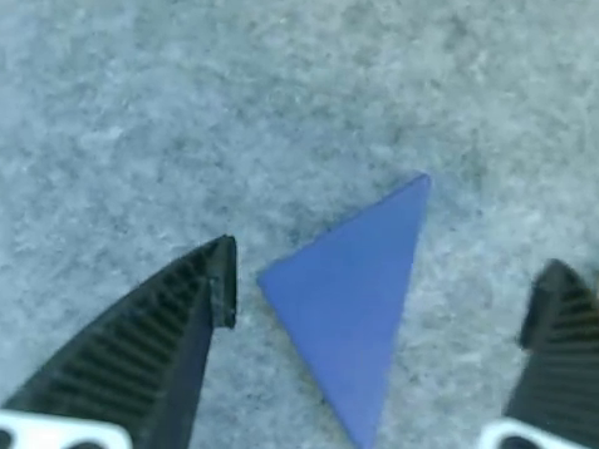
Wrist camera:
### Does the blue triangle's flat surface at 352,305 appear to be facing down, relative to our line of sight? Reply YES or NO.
YES

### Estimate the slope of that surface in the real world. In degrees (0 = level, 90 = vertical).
2°.

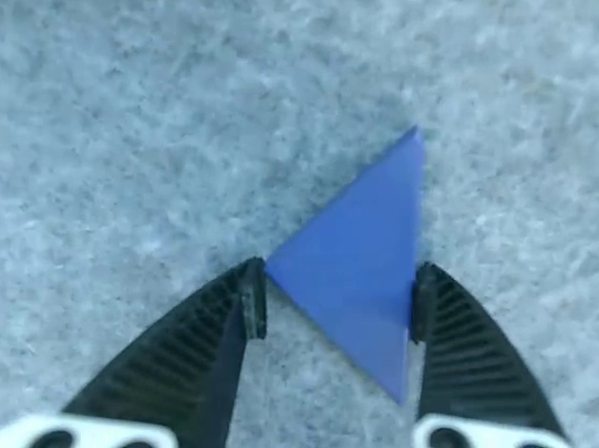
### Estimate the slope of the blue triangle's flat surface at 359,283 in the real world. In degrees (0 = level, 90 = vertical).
6°.

